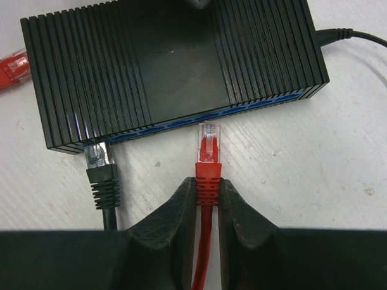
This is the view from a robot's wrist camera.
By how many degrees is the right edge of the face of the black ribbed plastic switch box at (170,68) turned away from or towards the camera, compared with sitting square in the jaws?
2 degrees away
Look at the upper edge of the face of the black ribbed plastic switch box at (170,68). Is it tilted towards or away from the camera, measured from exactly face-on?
away
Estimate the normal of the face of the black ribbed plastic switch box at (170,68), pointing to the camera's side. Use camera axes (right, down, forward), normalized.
(-0.03, -0.09, -1.00)
